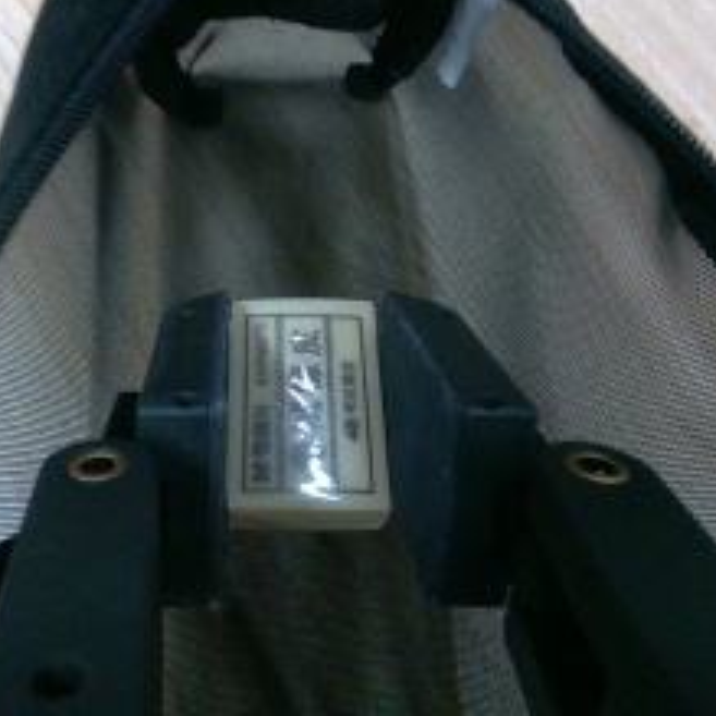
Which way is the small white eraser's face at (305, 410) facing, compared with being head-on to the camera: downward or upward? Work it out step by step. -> Normal (right, down, forward): [0.16, -0.47, -0.87]
Result: up
